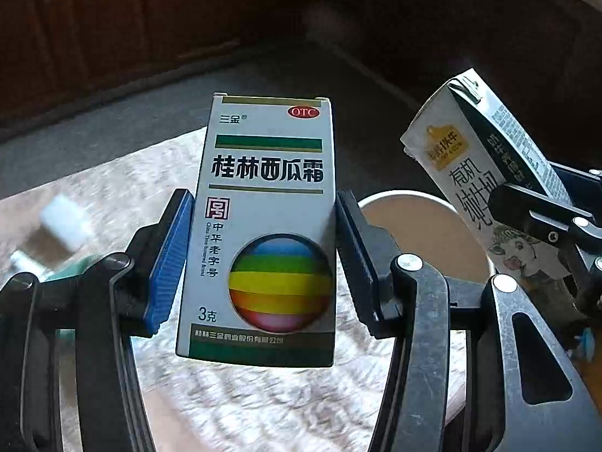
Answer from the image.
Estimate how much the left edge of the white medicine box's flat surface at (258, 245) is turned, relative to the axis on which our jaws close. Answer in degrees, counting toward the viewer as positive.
-3
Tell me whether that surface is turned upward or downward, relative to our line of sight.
upward
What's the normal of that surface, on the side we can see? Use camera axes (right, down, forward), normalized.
(0.07, -0.24, -0.97)
